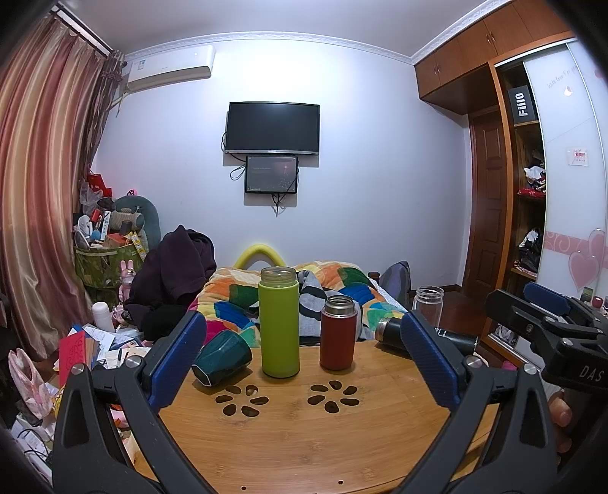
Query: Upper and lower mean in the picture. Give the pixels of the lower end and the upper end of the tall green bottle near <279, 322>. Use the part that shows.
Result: <279, 377> and <279, 266>
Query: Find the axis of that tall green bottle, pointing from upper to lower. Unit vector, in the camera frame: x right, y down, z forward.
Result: [-0.03, 1.00, 0.09]
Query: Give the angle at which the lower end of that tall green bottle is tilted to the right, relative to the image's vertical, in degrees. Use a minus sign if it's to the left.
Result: 0
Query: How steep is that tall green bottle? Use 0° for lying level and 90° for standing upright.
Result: 87 degrees
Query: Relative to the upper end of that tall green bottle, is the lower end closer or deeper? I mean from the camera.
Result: Deeper
